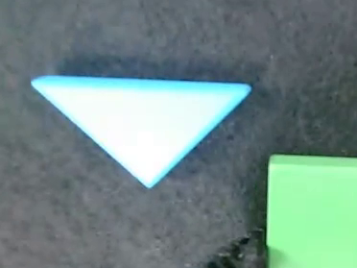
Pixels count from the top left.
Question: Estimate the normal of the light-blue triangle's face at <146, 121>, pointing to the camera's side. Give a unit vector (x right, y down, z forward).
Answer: x=-0.24, y=0.24, z=-0.94

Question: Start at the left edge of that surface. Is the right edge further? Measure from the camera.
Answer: no

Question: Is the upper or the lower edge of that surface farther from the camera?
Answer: the lower edge

